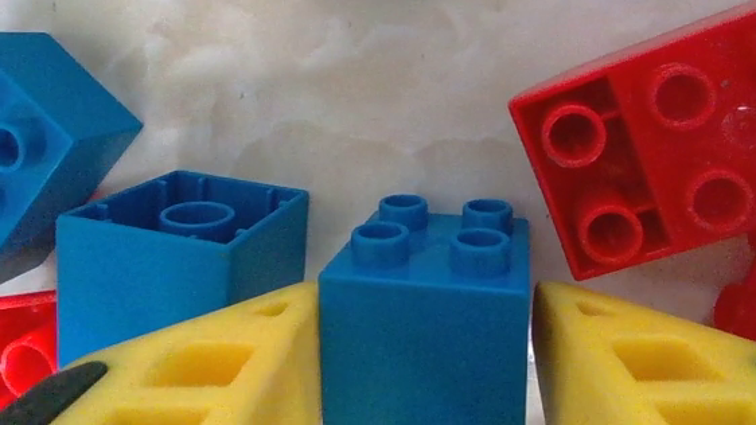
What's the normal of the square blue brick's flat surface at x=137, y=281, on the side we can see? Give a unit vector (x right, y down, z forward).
(-0.26, 0.27, -0.92)
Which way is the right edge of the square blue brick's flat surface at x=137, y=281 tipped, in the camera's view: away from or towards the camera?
Towards.
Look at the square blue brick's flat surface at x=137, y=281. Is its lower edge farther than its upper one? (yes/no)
Yes.
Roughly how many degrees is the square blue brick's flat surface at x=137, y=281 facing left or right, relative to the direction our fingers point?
11 deg left.
